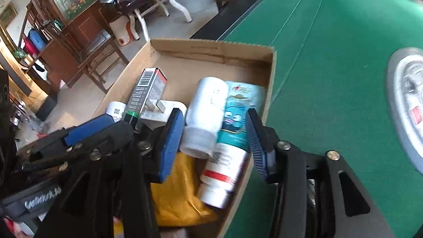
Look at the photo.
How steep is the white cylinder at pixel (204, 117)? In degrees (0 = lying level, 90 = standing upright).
1°.

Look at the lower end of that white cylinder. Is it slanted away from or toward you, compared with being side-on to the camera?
Toward me.

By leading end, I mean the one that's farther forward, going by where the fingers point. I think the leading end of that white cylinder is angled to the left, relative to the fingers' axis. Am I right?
Nope.

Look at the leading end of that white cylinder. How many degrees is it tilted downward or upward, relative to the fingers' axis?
Upward by 34°.

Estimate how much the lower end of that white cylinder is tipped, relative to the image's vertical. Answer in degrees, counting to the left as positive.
16

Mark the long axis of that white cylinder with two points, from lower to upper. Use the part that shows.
(193, 156) and (215, 77)

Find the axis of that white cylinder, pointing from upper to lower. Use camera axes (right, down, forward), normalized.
[-0.23, 0.89, -0.40]

